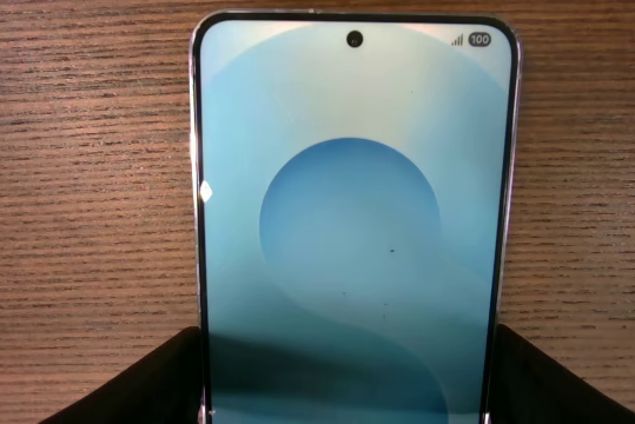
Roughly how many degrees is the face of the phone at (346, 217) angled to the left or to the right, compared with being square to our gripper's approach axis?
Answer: 1 degree right
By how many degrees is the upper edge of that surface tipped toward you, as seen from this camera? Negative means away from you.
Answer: 8
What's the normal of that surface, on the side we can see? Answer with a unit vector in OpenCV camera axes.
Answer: x=-0.06, y=0.13, z=-0.99
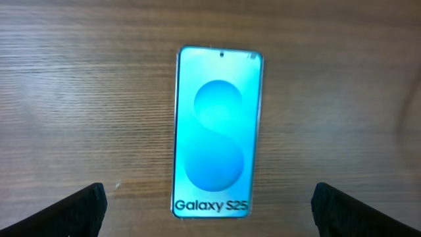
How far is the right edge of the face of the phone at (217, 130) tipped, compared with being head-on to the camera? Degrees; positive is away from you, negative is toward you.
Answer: 9
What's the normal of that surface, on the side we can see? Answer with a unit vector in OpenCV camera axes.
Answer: x=0.12, y=0.11, z=-0.99
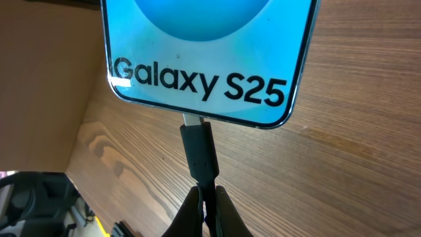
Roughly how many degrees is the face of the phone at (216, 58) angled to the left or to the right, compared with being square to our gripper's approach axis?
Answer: 17 degrees left
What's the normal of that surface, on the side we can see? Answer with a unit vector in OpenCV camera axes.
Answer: x=-0.29, y=0.31, z=-0.90
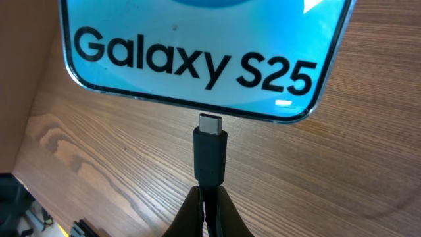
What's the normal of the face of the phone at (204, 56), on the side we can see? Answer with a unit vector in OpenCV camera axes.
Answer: x=-0.09, y=0.33, z=-0.94
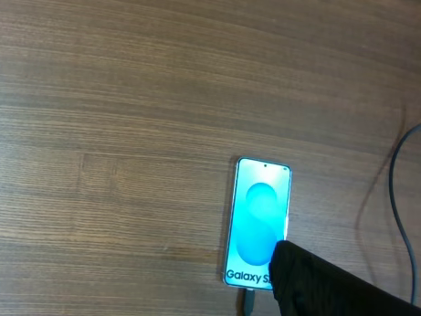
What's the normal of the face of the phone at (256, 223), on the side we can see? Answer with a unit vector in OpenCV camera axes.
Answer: x=0.40, y=-0.09, z=-0.91
